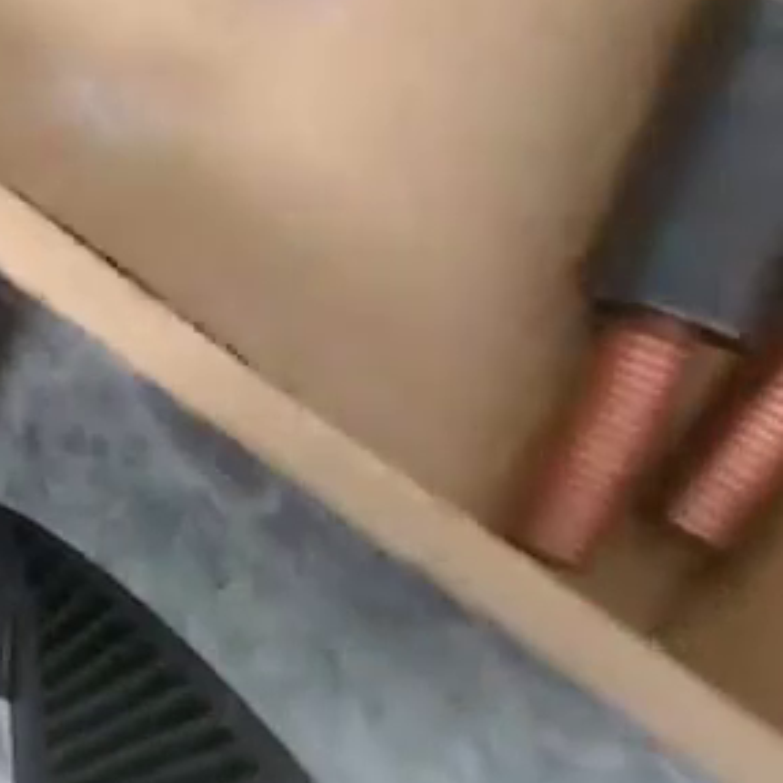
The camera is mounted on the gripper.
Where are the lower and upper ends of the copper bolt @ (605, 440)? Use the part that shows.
(550, 561) and (662, 316)
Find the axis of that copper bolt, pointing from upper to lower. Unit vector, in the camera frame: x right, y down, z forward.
x=-0.40, y=0.91, z=-0.12
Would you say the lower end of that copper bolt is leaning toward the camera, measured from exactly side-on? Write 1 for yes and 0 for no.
1
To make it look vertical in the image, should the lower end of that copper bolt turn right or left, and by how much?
turn it 25° right
